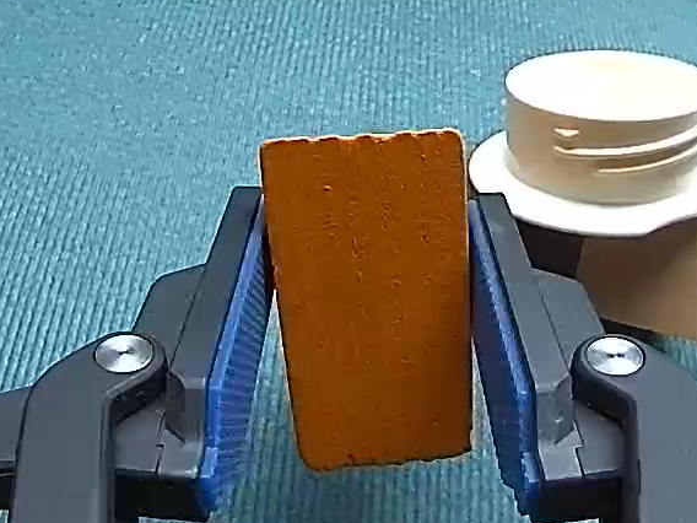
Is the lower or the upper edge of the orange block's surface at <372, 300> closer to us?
upper

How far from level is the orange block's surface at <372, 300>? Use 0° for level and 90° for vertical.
42 deg

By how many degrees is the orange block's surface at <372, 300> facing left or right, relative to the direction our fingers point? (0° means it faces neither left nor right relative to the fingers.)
2 deg right

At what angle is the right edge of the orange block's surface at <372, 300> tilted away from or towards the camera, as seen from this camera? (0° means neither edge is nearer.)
4 deg away

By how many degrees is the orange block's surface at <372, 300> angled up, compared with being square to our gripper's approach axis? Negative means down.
16

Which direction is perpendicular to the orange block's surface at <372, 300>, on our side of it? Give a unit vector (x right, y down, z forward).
[0.03, 0.32, -0.95]

